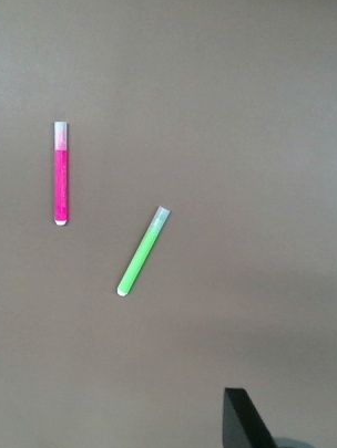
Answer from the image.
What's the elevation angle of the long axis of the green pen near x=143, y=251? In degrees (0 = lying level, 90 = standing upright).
1°
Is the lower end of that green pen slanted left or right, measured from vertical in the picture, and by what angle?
27° left
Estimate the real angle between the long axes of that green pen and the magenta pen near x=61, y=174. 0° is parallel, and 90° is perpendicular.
24°
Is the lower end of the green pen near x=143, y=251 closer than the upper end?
no
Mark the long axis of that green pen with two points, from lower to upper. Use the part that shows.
x=120, y=295 and x=165, y=208
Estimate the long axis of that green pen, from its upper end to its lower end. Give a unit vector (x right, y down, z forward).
(-0.45, 0.88, 0.14)
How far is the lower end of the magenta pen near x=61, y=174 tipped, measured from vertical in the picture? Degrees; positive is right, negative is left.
0
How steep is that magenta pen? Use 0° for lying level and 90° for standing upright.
1°
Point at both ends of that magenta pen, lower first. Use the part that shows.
x=61, y=225 and x=61, y=122
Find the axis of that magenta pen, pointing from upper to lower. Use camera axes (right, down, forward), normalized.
(-0.05, 0.98, 0.17)
